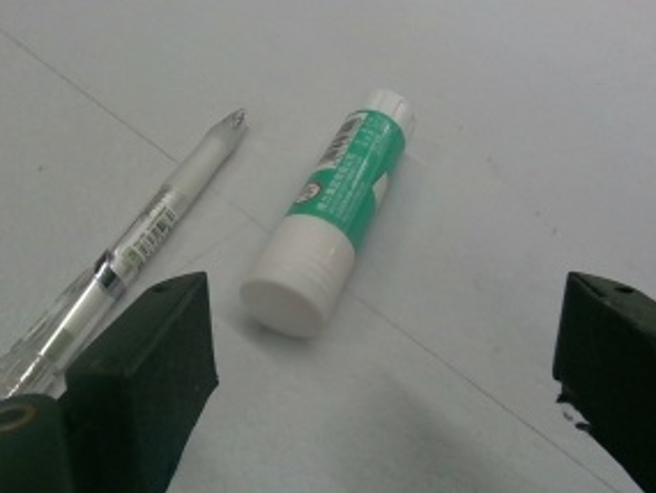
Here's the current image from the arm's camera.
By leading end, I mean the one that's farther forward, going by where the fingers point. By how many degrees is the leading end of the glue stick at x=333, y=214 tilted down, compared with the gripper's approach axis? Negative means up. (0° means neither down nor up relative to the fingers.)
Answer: -36
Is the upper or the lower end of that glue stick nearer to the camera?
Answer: The lower end
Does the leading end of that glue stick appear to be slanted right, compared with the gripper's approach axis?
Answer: Yep
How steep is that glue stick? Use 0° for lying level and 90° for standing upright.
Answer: 1°
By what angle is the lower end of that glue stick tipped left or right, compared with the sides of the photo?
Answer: Left by 27°
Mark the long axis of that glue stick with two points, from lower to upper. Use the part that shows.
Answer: x=275, y=329 and x=394, y=92
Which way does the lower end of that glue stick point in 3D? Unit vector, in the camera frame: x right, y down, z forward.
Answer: x=-0.35, y=0.73, z=-0.59
